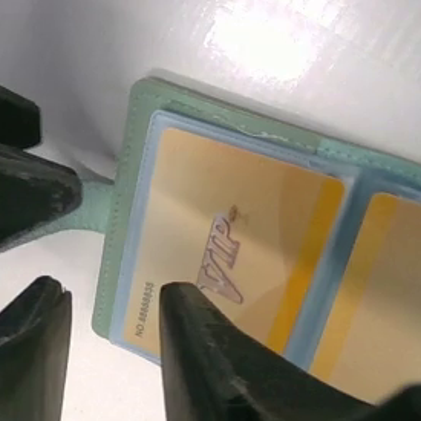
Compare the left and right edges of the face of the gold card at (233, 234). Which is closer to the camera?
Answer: The right edge
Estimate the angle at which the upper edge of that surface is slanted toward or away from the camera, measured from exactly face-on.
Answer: Toward the camera by 25°
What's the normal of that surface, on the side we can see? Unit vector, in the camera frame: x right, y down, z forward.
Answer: [-0.36, 0.37, -0.86]
